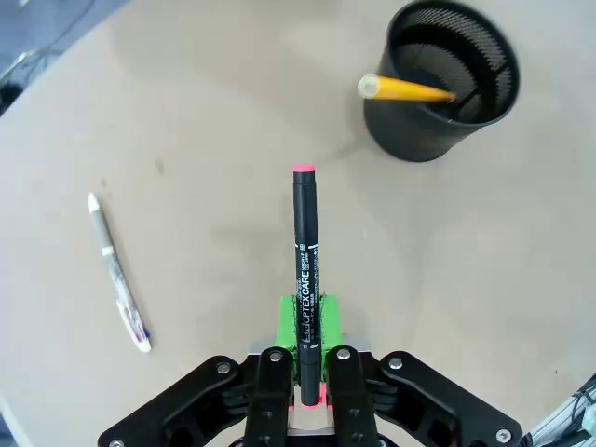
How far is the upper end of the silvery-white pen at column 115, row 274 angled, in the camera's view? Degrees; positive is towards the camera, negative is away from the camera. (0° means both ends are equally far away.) -3
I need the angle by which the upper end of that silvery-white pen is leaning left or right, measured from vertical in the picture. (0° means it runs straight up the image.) 19 deg left
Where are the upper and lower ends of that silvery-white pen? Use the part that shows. column 92, row 193 and column 146, row 352
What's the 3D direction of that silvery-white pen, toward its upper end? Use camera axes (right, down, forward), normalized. [-0.34, -0.94, 0.01]
